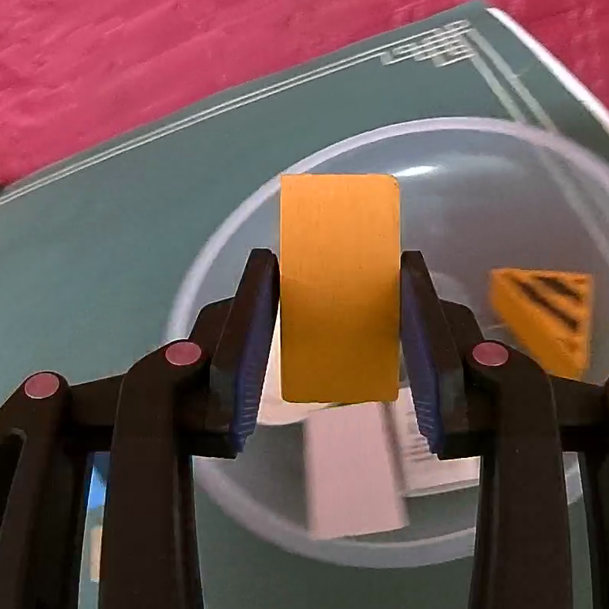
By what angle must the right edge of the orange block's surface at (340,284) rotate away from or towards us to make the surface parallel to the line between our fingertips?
turn it 2 deg away from us
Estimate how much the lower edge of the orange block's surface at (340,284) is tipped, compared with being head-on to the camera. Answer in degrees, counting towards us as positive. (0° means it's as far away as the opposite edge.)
-5
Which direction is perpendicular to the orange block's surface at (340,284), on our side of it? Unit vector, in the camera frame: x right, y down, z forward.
(-0.09, 0.12, -0.99)
